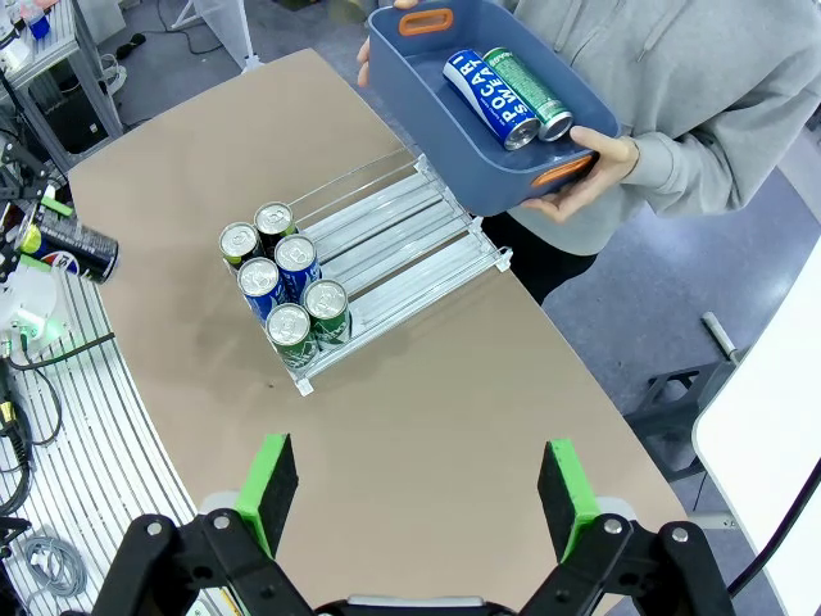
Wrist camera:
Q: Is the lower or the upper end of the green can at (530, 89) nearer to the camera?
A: the lower end
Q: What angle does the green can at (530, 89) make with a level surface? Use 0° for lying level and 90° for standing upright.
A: 2 degrees
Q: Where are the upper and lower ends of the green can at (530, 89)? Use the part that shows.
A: (492, 49) and (566, 131)
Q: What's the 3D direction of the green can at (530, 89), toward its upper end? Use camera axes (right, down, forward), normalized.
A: (-0.48, -0.84, 0.25)
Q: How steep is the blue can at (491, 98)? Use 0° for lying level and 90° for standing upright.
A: 1 degree
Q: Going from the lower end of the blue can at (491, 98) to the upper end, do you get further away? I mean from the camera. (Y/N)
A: Y
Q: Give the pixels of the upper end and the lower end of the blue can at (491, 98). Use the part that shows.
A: (451, 56) and (531, 141)
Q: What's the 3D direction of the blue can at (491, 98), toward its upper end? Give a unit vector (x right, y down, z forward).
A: (-0.52, -0.82, 0.26)
